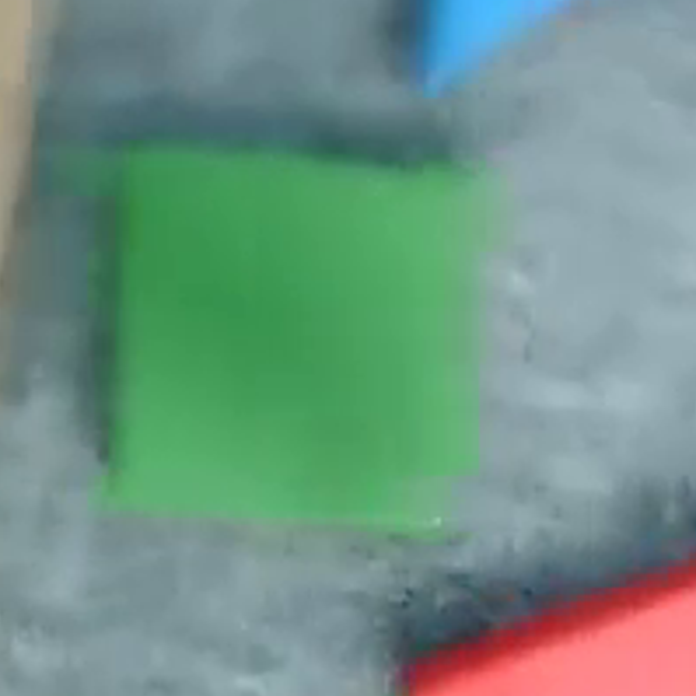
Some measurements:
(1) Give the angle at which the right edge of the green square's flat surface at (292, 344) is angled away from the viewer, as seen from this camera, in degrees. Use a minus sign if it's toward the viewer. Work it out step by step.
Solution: Normal (right, down, forward): x=0.06, y=0.11, z=-0.99
Result: 1
